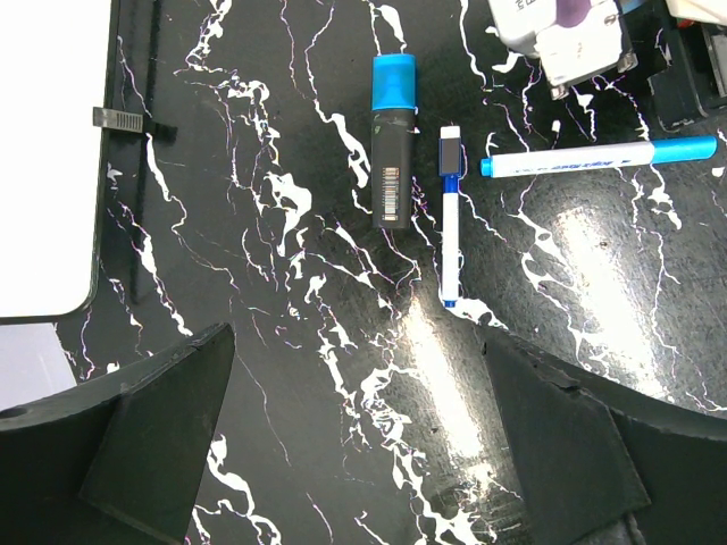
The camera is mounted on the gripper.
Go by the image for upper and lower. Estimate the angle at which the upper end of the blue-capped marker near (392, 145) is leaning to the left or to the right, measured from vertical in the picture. right by 1°
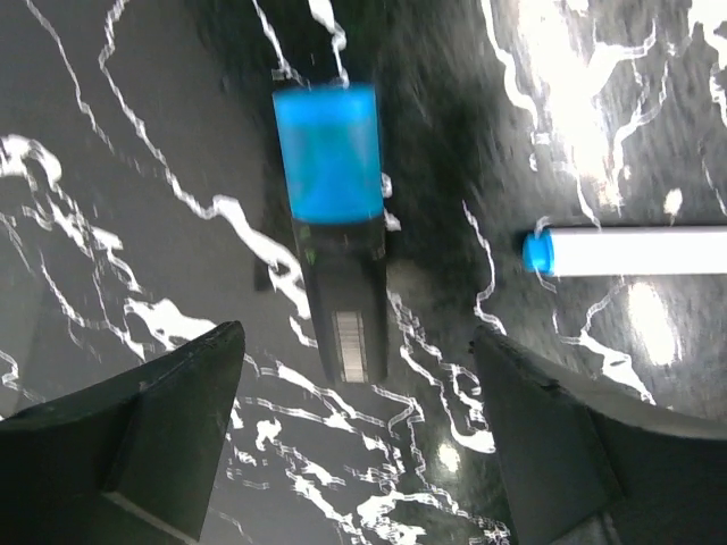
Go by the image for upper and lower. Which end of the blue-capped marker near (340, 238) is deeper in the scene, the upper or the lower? lower
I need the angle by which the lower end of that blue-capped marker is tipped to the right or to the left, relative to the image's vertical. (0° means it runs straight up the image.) right by 7°
